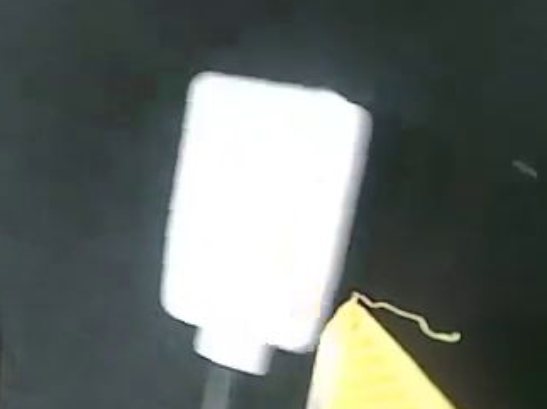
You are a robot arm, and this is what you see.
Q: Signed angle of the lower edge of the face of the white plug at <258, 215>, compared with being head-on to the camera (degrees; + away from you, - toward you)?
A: 2
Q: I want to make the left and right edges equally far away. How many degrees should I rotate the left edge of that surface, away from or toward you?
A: Turn it toward me by 3°.
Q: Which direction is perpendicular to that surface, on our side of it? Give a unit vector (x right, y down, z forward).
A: [-0.03, 0.02, -1.00]
